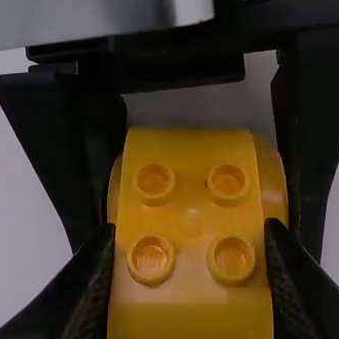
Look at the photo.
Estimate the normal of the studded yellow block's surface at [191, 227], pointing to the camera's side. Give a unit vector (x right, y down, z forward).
x=-0.03, y=-0.44, z=-0.90

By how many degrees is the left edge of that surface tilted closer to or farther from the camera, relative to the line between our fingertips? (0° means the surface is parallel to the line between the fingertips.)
1 deg closer

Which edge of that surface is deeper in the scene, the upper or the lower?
upper

